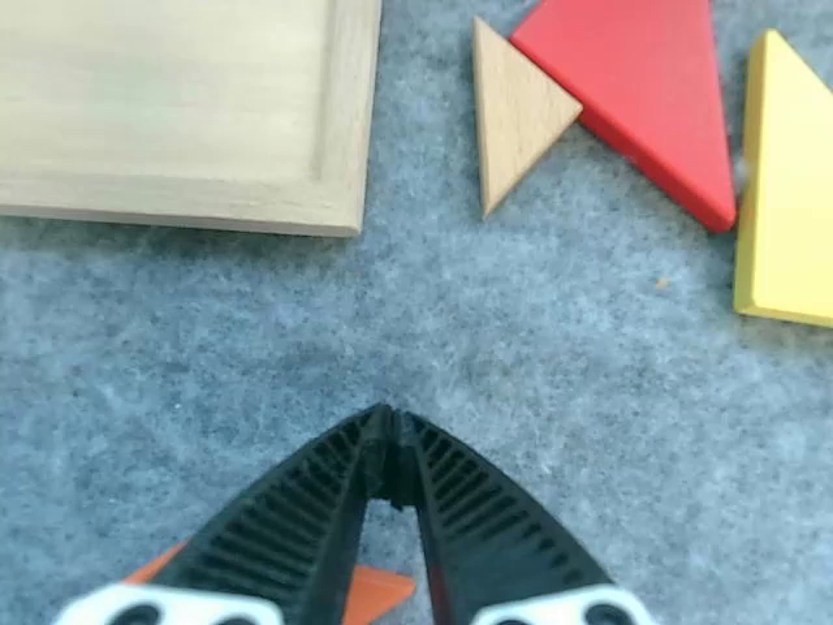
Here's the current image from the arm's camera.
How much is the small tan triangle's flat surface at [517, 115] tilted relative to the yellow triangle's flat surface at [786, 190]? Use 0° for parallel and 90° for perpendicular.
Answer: 2 degrees
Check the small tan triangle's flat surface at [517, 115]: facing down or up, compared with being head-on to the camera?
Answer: Up
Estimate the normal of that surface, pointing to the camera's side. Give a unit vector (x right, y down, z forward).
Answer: (-0.01, -0.12, -0.99)
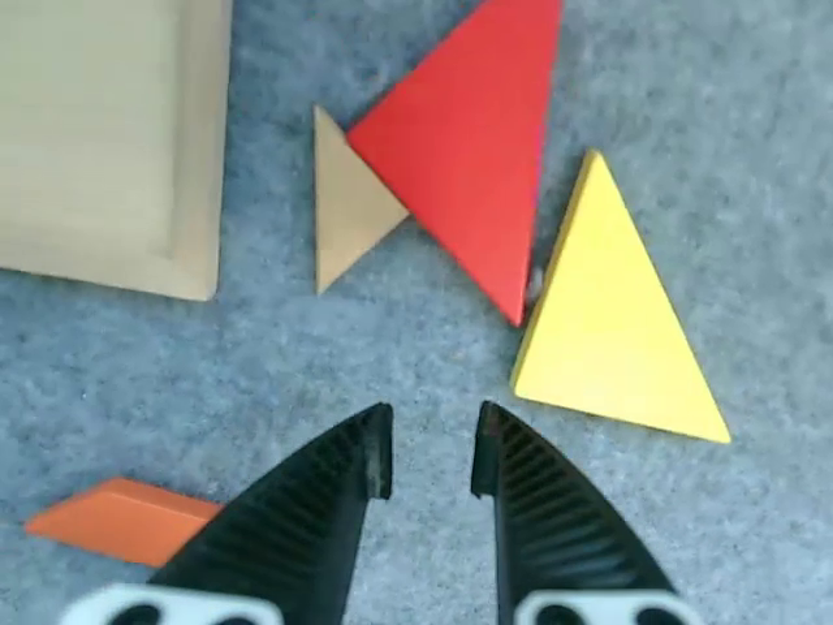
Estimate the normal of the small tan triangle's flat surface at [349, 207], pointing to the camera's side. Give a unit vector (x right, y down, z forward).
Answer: (0.00, 0.35, -0.94)
